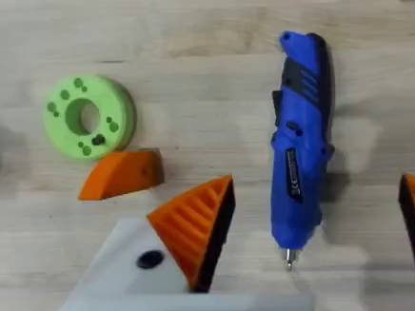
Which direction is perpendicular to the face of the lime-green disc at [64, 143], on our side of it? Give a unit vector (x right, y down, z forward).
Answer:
x=-0.35, y=0.03, z=-0.94
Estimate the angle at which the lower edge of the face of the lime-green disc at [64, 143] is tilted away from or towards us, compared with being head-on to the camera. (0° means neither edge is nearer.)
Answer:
away by 1°
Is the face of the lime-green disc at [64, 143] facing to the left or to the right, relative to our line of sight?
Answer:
left
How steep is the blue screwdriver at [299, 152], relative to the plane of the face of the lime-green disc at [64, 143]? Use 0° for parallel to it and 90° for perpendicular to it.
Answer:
3°
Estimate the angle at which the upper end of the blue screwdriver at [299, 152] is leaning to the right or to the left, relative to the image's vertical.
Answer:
right by 4°
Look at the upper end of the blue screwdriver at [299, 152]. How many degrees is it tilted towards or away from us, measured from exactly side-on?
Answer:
away by 1°
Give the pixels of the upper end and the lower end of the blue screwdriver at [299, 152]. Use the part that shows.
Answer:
[308, 33] and [290, 269]
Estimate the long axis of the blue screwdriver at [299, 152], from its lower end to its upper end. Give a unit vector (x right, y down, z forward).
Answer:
x=0.07, y=-1.00, z=-0.01
